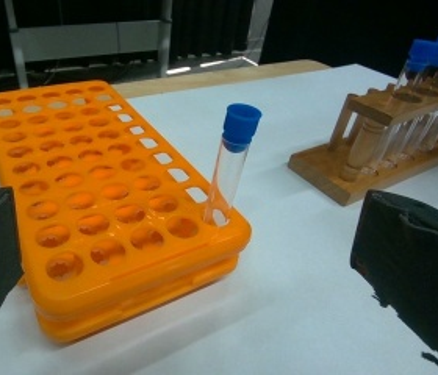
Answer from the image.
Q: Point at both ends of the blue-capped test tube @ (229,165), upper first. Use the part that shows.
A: (245,104) and (213,224)
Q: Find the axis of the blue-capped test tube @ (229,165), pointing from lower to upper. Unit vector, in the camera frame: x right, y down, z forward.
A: x=0.18, y=-0.75, z=-0.64
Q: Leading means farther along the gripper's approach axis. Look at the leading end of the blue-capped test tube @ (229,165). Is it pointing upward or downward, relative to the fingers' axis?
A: Down.
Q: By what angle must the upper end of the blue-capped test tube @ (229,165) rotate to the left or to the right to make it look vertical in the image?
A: Turn it left by 15 deg.
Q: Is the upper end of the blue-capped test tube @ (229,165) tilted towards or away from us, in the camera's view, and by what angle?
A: Towards by 37 deg.
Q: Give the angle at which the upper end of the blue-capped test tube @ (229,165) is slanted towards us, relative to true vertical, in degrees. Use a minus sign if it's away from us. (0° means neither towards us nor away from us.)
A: 3
